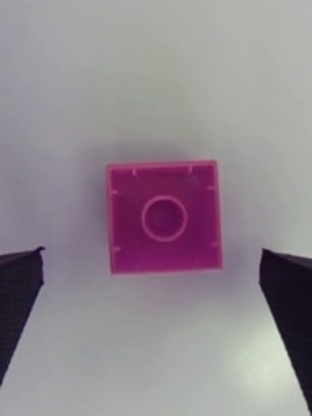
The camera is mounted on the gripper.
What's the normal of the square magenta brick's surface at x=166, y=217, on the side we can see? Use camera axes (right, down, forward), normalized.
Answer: (0.00, 0.04, -1.00)
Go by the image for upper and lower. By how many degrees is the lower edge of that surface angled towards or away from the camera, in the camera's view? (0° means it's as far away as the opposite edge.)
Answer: 4 degrees away
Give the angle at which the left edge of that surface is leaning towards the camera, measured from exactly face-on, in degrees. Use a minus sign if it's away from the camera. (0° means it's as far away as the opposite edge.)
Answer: 1
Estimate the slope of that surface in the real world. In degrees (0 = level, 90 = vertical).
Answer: 2 degrees
